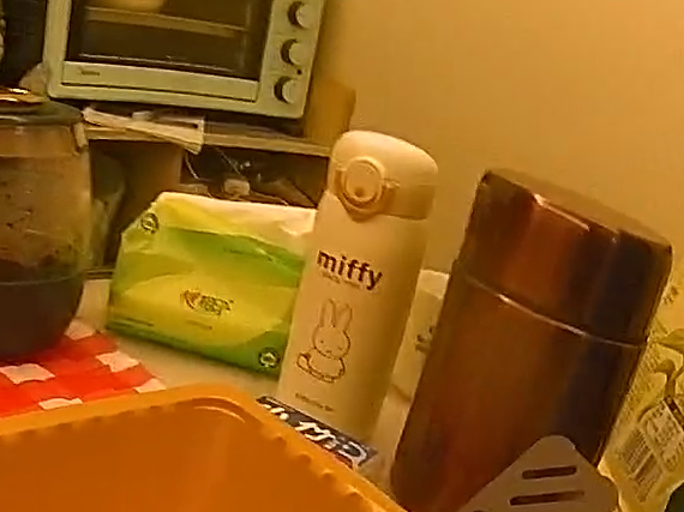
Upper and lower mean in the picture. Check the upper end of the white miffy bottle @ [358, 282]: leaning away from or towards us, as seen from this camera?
towards us
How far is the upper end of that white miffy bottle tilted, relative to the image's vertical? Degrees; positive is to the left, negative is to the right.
-11
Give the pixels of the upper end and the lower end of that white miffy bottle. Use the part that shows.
[385, 133] and [326, 431]
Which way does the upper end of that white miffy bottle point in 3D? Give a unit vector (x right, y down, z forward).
[0.20, -0.95, -0.24]
